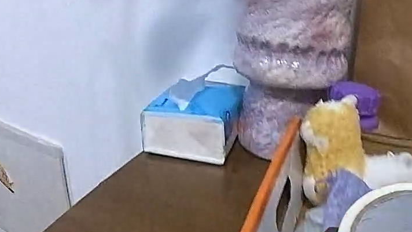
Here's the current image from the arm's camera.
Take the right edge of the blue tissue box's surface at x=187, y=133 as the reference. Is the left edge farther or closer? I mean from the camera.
farther
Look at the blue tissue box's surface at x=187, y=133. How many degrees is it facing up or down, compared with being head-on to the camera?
down by 22 degrees
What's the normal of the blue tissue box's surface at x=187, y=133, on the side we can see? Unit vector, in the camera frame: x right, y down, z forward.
[-0.28, 0.32, -0.90]
